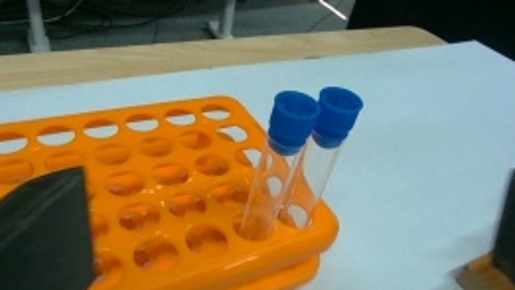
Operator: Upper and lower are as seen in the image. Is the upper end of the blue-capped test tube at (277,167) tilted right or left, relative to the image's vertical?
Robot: Right.
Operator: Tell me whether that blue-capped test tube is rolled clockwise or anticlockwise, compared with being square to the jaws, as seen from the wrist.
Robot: Clockwise.
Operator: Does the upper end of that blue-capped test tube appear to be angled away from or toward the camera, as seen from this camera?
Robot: Toward.
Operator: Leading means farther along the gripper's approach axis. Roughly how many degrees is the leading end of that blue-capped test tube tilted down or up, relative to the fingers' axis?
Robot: 62 deg down.
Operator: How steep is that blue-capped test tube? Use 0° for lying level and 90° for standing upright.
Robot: 85 deg.
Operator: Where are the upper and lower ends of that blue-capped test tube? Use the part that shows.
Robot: (301,93) and (253,240)
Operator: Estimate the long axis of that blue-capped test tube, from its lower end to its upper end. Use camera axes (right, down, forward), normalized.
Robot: [0.20, -0.73, -0.66]
